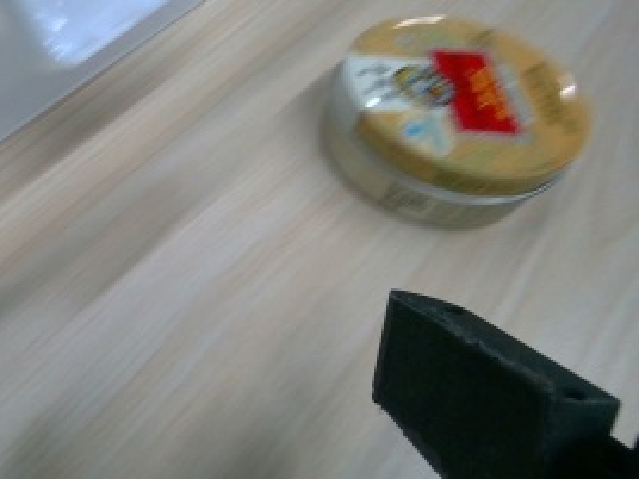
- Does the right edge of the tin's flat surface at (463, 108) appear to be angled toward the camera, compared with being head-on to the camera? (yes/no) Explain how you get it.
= Normal (right, down, forward): [0.32, -0.54, -0.78]
Result: no
